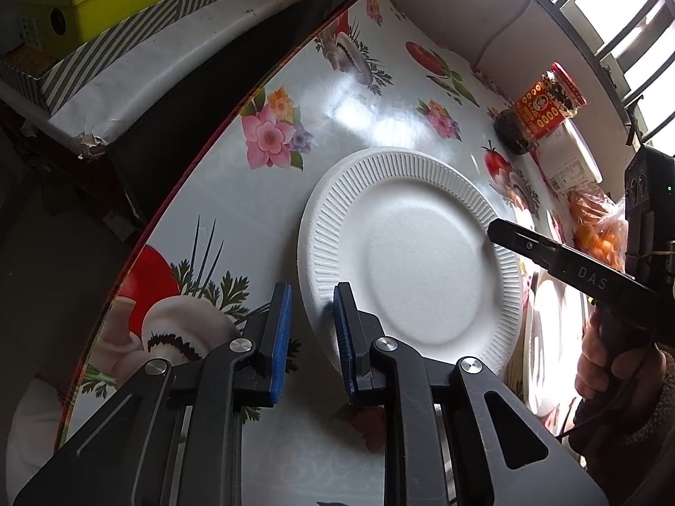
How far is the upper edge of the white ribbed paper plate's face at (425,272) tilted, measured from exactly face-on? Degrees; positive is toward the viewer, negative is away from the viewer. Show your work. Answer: Normal (right, down, forward): [0.35, -0.29, -0.89]
Result: -17
